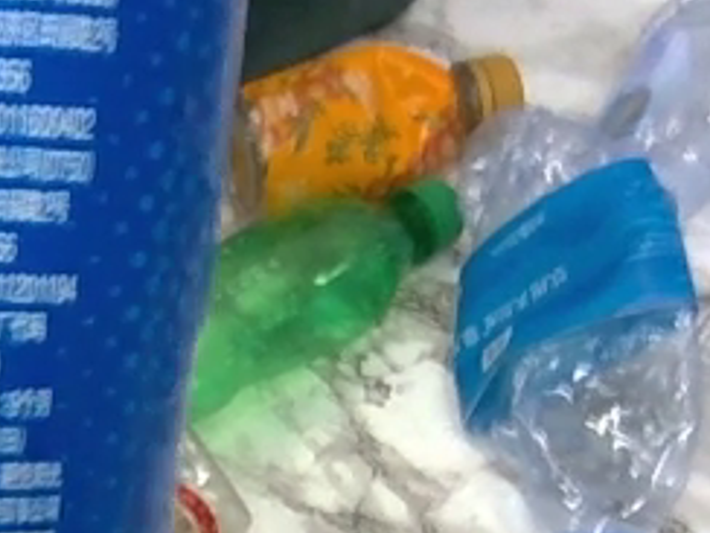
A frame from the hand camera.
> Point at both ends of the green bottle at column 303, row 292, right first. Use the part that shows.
column 450, row 187 and column 170, row 388
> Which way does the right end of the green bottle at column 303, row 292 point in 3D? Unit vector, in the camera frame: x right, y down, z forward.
[0.63, -0.45, 0.62]
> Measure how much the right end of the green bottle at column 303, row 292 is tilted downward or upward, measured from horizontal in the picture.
Upward by 36°.
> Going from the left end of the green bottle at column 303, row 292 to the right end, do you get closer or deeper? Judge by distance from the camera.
Deeper.
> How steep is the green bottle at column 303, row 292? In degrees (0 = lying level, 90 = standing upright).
11°.
